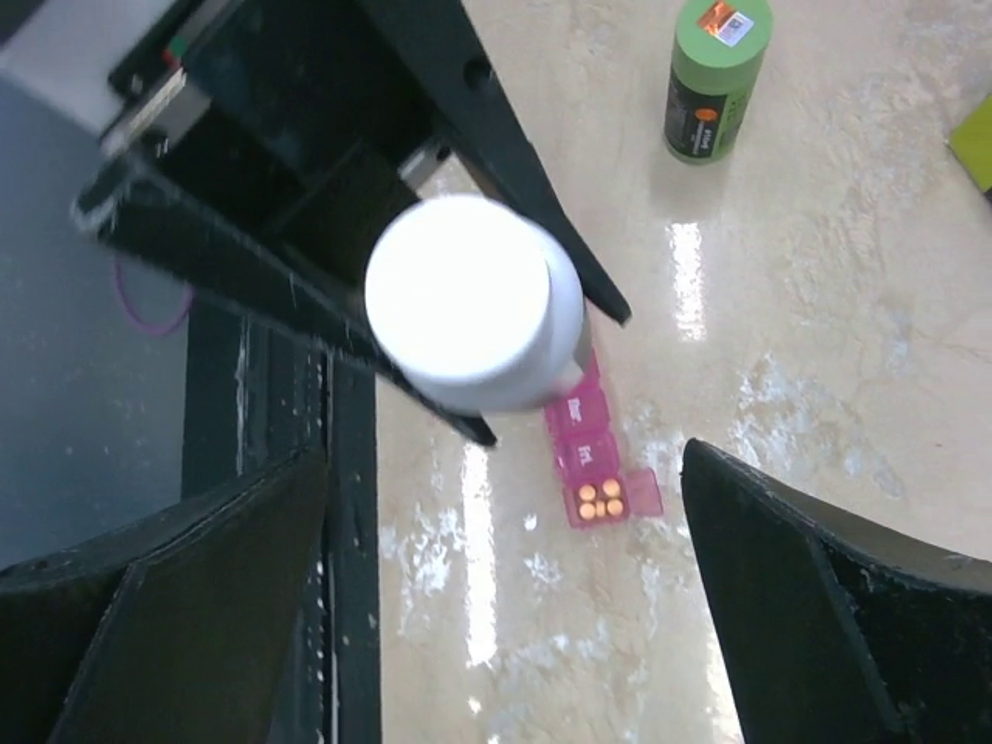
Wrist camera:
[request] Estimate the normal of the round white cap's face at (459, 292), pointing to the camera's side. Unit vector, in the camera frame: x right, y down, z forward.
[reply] (-0.19, -0.10, -0.98)
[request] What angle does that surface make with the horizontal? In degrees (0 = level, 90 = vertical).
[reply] 3 degrees.
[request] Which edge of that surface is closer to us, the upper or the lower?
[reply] Lower.
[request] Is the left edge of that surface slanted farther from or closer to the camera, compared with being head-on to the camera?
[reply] Farther.
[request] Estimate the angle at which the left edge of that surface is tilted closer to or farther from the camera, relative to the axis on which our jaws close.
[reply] Farther by 10 degrees.
